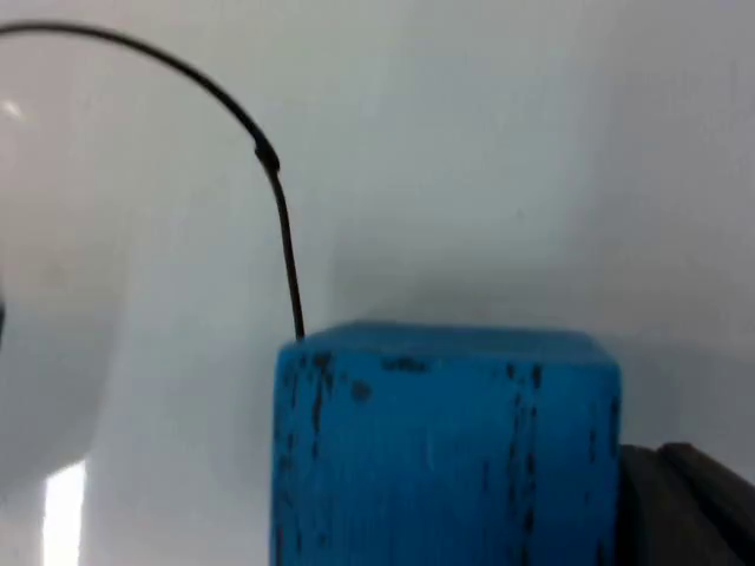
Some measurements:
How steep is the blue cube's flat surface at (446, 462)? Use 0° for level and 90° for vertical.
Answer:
3°.
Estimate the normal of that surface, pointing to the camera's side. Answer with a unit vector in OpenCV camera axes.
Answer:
(-0.18, -0.06, -0.98)
